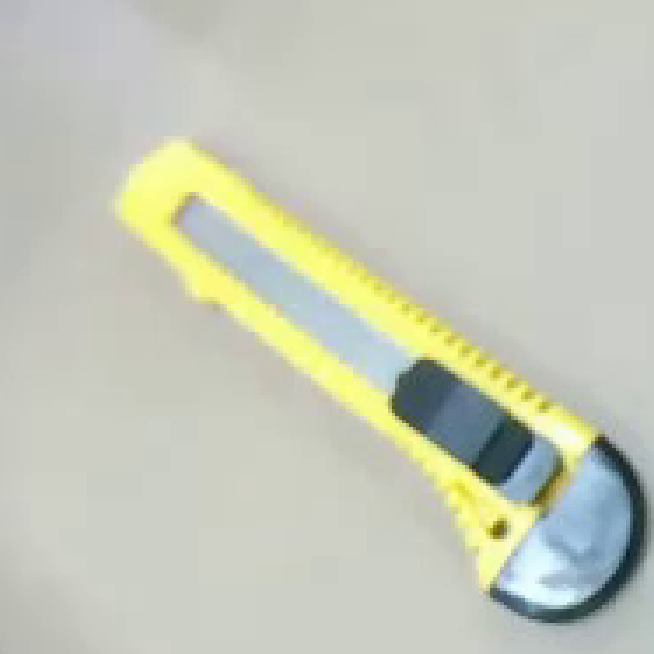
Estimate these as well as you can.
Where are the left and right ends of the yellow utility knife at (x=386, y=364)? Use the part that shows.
(x=142, y=158) and (x=638, y=563)
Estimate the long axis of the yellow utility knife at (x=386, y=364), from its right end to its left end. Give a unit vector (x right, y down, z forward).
[-0.69, -0.55, 0.46]
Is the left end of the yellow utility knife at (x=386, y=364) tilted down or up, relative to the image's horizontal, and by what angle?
up by 39°
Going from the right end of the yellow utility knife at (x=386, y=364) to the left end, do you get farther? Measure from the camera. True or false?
true
